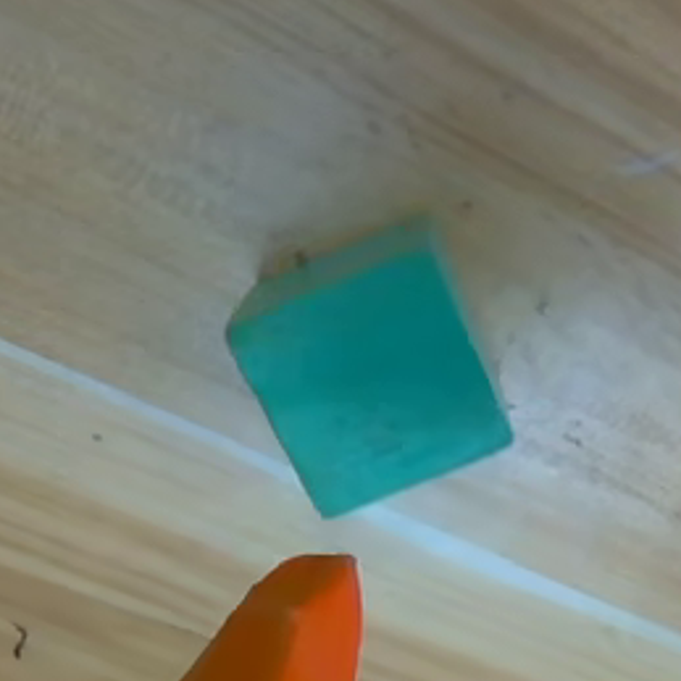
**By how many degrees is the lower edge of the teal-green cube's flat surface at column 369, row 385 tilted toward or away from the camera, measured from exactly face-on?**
17° away

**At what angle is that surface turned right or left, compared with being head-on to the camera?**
3° left

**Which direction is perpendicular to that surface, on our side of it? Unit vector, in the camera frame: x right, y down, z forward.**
[-0.07, 0.26, -0.96]

